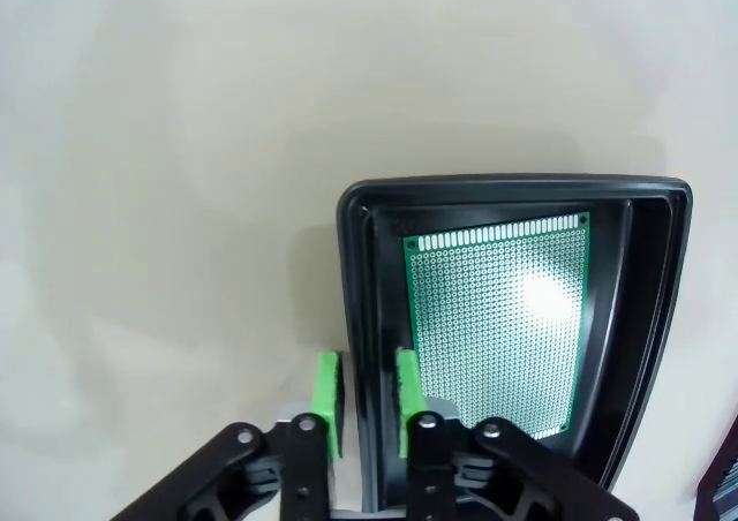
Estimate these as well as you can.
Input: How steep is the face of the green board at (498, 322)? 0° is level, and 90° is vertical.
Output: 0°.
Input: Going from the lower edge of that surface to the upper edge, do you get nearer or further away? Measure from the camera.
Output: Nearer.
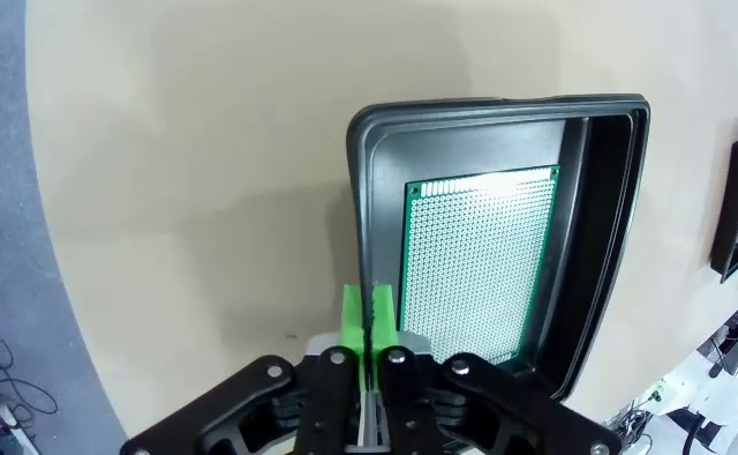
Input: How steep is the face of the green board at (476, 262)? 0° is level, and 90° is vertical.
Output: 6°.
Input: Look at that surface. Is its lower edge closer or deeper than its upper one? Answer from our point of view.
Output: Deeper.
